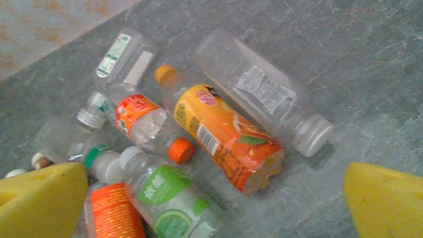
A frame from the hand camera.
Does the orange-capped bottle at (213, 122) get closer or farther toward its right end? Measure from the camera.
Closer
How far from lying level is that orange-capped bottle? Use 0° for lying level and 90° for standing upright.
1 degree
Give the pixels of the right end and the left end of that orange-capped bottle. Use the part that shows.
(272, 180) and (158, 68)
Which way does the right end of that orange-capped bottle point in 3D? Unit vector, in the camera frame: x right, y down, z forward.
(0.61, 0.59, -0.53)
